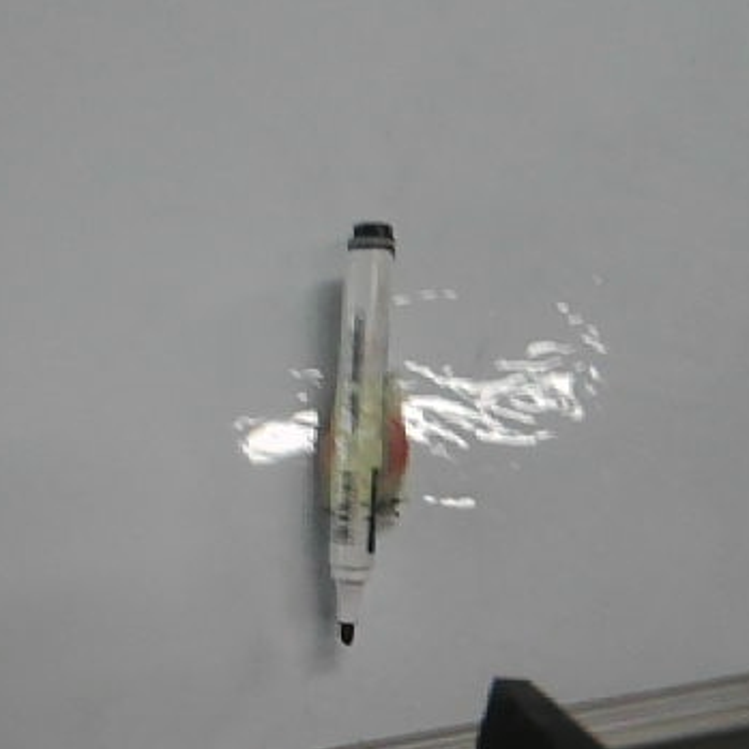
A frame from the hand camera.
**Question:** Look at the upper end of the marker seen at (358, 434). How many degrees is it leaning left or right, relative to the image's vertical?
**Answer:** Right by 4°.

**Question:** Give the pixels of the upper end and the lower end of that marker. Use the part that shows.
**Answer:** (371, 223) and (345, 642)

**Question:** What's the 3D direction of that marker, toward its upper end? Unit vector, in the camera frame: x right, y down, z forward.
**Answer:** x=0.06, y=-1.00, z=0.04

